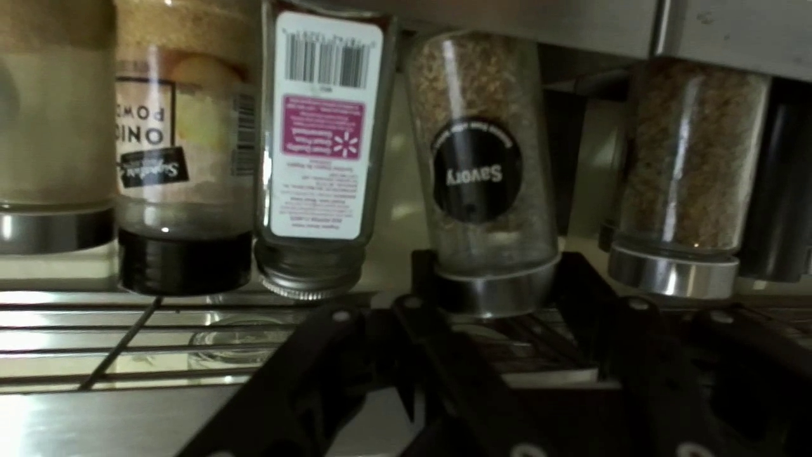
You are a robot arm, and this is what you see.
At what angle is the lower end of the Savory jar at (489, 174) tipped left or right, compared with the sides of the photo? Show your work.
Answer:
Ends: lower (506, 315); upper (471, 24)
Result: right by 7°
